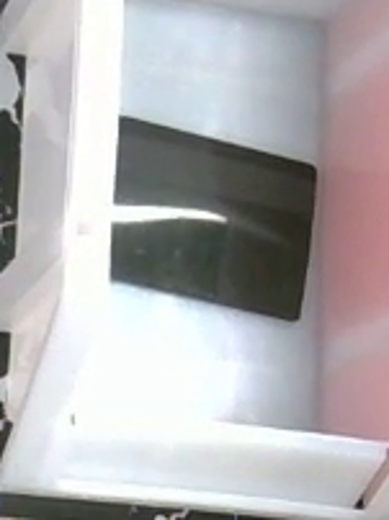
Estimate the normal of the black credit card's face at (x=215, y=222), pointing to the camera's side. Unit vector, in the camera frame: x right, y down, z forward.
x=0.43, y=-0.30, z=-0.85
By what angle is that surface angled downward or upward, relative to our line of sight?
22 degrees up
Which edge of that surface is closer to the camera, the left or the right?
Left
